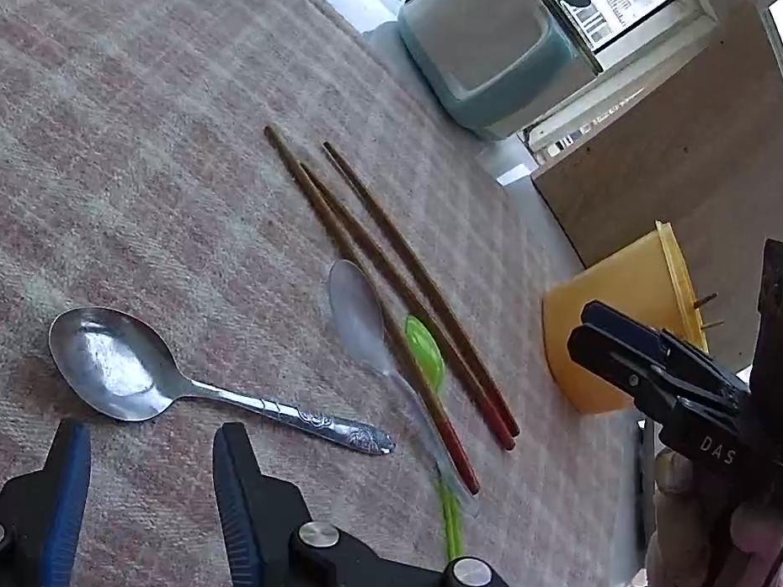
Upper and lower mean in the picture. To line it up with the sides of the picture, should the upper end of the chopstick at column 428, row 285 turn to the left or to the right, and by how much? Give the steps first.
Ends: upper column 324, row 142; lower column 515, row 437
Result: turn it 33° right
